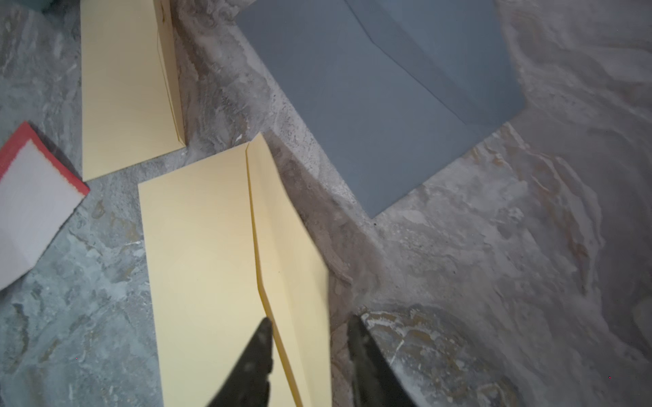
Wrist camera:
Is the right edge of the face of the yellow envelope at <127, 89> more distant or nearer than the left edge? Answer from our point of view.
nearer
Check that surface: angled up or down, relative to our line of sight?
up
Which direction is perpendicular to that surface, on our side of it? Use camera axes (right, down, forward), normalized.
(-0.10, -0.17, -0.98)
